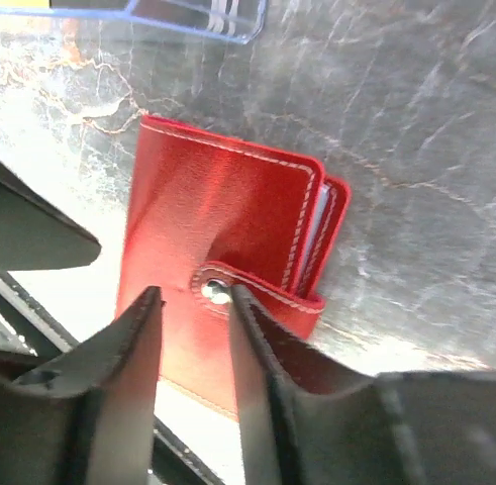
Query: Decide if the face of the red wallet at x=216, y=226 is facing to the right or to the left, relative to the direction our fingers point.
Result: Left.
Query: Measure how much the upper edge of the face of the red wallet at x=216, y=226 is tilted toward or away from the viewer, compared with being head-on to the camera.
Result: 15° toward.
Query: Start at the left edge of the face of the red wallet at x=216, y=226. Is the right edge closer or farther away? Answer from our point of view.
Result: Closer.
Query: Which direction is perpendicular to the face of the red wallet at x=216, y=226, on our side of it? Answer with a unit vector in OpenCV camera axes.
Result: (-0.40, 0.26, -0.88)
